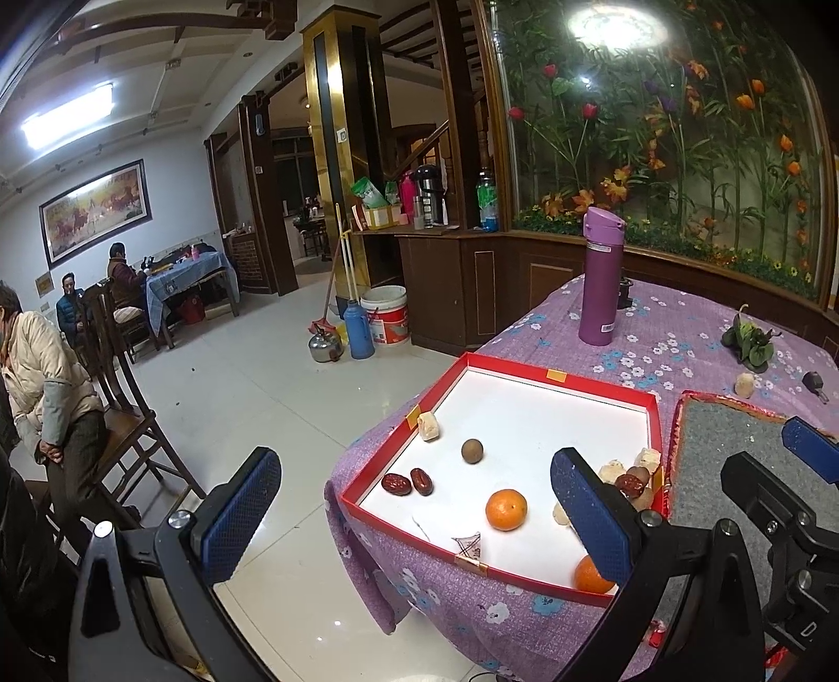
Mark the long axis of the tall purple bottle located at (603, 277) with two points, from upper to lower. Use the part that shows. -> (606, 208) and (594, 345)
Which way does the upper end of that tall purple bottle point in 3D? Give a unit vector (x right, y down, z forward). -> x=-0.10, y=-0.89, z=-0.45
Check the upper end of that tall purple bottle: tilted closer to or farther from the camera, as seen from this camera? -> Closer
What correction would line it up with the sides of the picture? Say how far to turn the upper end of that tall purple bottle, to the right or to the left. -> Turn it left by 5°
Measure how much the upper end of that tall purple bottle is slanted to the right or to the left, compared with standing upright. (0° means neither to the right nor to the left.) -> Left by 2°
